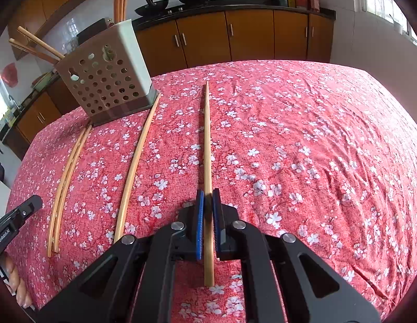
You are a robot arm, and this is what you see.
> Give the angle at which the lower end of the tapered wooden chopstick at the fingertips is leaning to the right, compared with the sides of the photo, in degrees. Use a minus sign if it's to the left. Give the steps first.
Ends: lower (209, 286); upper (206, 81)
Result: 1
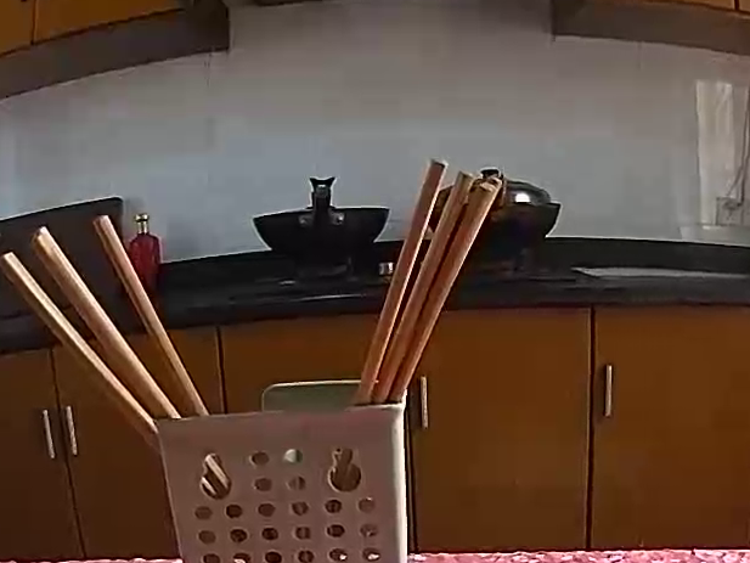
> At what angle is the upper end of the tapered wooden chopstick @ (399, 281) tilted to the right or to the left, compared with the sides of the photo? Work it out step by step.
Ends: upper (440, 160); lower (361, 404)
Result: To the right by 18°
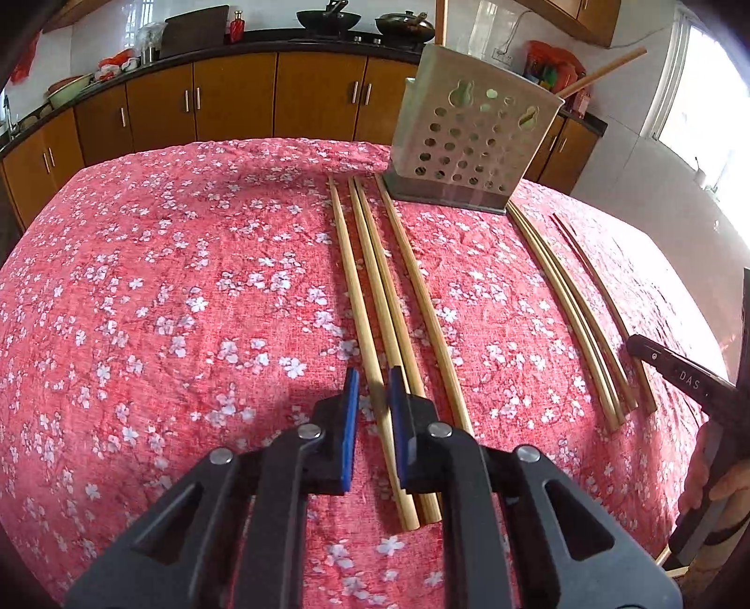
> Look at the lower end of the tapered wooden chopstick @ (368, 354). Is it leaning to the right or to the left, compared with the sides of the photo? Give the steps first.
Ends: lower (408, 530); upper (331, 174)
Result: To the right
